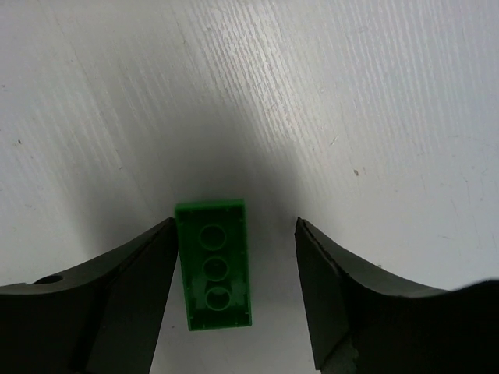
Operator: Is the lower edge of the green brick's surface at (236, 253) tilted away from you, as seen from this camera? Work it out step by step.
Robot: Normal (right, down, forward): (0.03, 0.21, -0.98)
Result: yes
